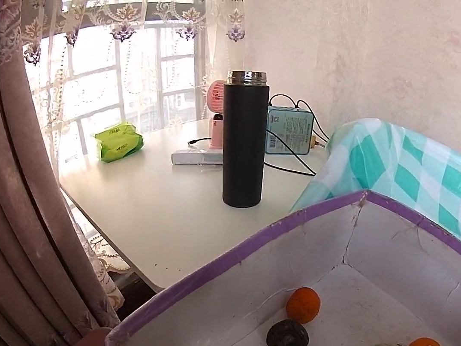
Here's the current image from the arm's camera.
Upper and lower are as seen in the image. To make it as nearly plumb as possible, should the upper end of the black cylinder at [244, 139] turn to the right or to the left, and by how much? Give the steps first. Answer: Ends: upper [245, 71]; lower [242, 207]
Axis, lower to upper (right, down, forward): [-0.01, -0.92, -0.39]
Up: [0.00, -0.91, -0.42]
Result: Turn it 1 degree to the right
